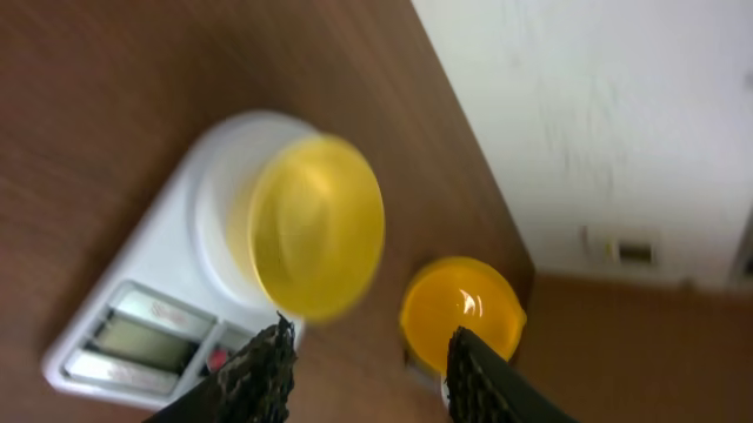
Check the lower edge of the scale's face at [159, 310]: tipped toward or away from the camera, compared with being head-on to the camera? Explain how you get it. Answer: Normal (right, down, forward): (0.75, 0.12, -0.65)
Result: away
